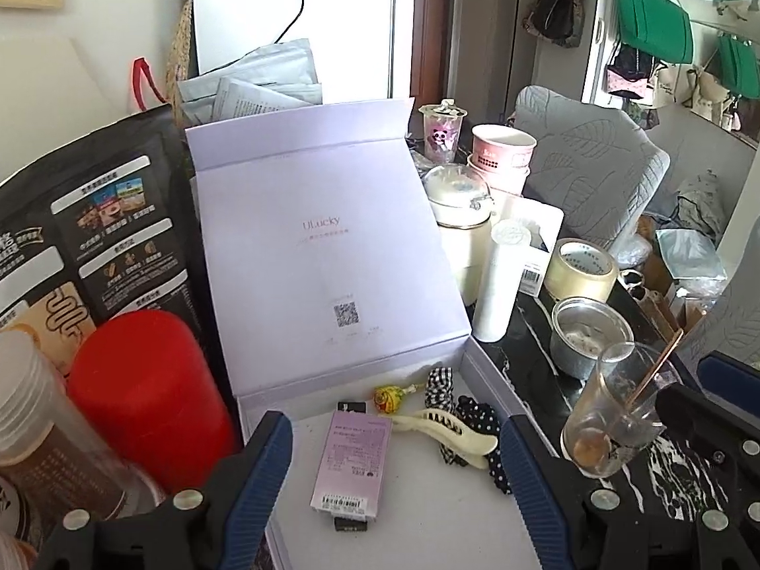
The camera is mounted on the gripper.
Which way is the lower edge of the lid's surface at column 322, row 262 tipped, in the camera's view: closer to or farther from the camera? closer
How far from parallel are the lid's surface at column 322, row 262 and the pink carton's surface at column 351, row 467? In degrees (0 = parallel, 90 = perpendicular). 35°
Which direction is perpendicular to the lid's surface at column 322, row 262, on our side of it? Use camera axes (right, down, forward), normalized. [0.20, -0.30, -0.93]
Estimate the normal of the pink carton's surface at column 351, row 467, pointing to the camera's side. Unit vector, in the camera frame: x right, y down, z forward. [0.00, -0.77, -0.63]
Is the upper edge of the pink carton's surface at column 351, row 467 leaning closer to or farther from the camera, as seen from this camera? farther
